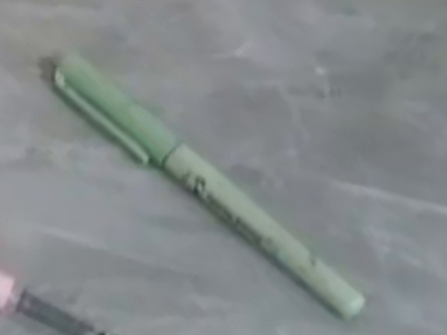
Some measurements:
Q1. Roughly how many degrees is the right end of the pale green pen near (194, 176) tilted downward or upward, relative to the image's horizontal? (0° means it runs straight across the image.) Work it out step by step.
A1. Ends: right (362, 309); left (47, 59)
Result: 38° downward

